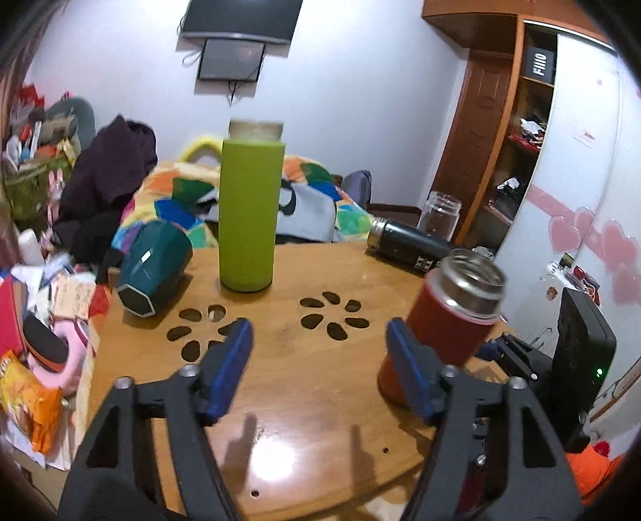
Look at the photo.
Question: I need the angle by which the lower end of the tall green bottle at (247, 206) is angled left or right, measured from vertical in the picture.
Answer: 3 degrees left

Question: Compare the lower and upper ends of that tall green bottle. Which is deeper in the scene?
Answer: the lower end

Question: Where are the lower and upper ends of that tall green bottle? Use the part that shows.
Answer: (246, 292) and (255, 121)

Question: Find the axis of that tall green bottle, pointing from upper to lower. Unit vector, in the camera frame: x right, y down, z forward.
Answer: x=-0.16, y=0.85, z=0.50

